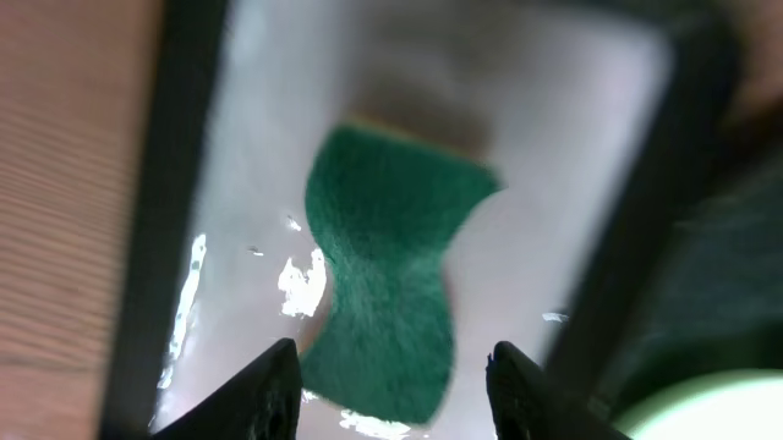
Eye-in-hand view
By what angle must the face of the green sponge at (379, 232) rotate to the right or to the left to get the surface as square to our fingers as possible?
turn it 1 deg left
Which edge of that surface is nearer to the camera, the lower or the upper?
upper
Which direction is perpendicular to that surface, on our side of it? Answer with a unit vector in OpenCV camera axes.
x=0.01, y=0.26, z=-0.96
